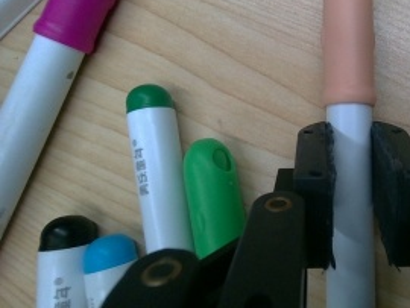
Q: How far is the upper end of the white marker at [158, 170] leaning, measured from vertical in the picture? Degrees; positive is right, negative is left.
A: -8
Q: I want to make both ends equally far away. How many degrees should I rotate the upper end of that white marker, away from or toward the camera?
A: Turn it toward the camera by 5 degrees.
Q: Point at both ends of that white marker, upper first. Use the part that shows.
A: [146, 85] and [170, 257]
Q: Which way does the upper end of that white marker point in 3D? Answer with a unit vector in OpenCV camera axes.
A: [-0.16, -0.98, 0.11]
